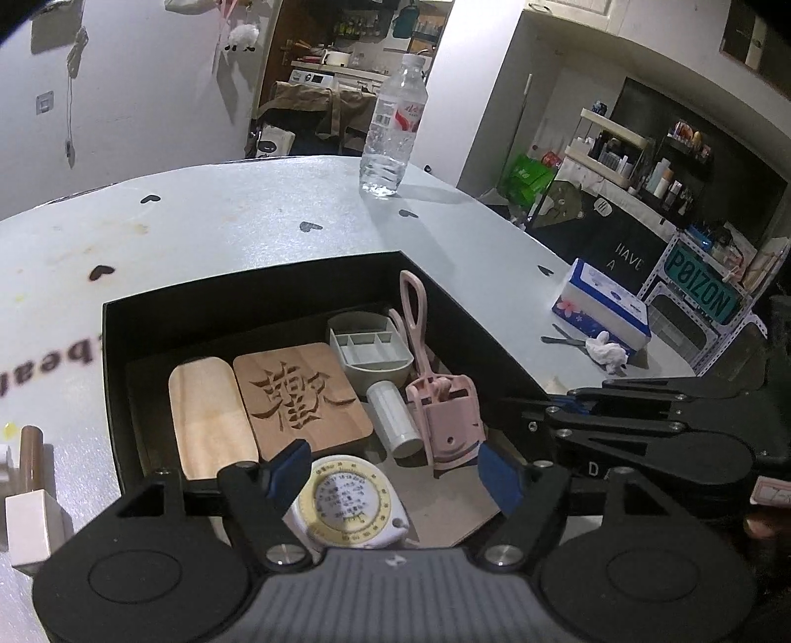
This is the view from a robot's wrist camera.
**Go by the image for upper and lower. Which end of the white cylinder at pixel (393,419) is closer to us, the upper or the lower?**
Lower.

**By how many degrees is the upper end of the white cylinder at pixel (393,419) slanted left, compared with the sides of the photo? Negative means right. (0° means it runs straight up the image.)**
21

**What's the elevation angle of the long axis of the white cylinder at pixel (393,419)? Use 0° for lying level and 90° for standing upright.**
1°.

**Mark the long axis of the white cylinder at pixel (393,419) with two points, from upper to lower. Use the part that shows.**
(379,381) and (407,456)

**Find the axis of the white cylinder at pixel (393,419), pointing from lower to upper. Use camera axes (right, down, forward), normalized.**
x=-0.32, y=-0.67, z=0.67

